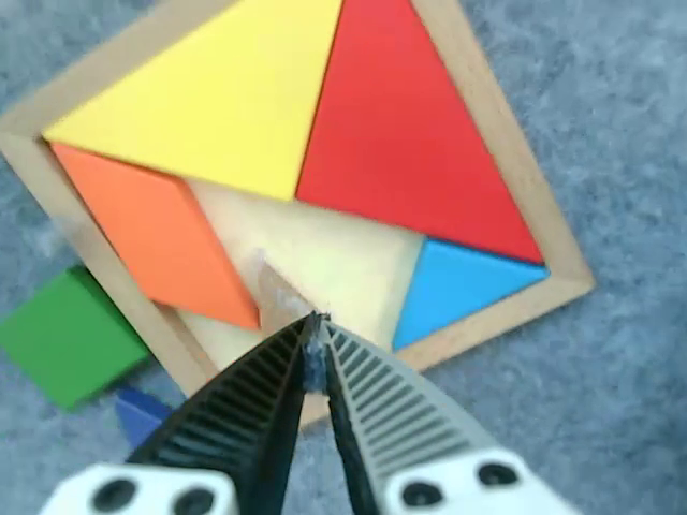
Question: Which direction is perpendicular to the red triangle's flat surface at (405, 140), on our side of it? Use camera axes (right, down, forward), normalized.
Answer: [-0.04, 0.26, -0.96]

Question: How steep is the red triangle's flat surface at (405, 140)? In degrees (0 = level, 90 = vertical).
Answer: 1°

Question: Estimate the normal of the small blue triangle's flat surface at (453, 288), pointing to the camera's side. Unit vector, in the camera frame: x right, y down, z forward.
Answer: [-0.06, 0.27, -0.96]

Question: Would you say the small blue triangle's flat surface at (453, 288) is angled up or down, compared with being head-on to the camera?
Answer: down

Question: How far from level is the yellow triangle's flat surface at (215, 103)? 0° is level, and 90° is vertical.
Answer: 2°

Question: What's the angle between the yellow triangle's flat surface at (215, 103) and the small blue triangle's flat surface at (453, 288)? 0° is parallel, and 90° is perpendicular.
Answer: 2°

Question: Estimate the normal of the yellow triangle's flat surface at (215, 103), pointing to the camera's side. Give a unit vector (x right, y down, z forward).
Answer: [-0.07, 0.24, -0.97]

